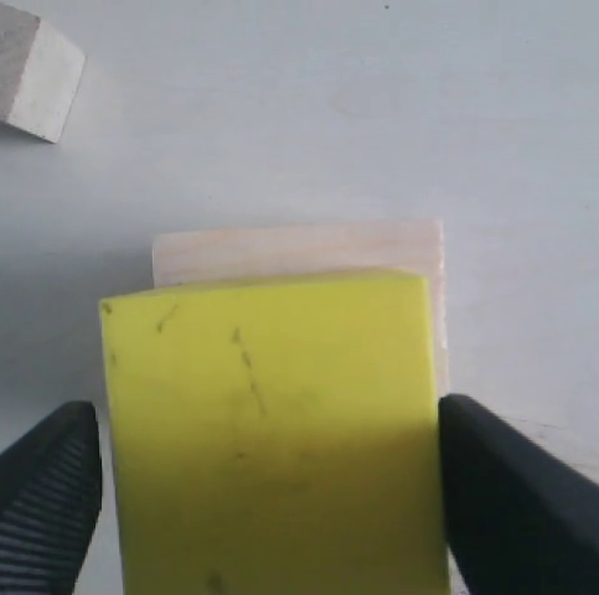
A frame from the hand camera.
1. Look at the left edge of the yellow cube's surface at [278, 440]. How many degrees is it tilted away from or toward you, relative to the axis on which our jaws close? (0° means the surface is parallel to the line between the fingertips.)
Away by 6 deg.
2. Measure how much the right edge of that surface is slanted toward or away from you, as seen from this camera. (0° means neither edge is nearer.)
Toward by 4 deg.
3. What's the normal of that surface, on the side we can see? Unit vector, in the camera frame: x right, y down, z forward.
x=-0.02, y=0.05, z=-1.00
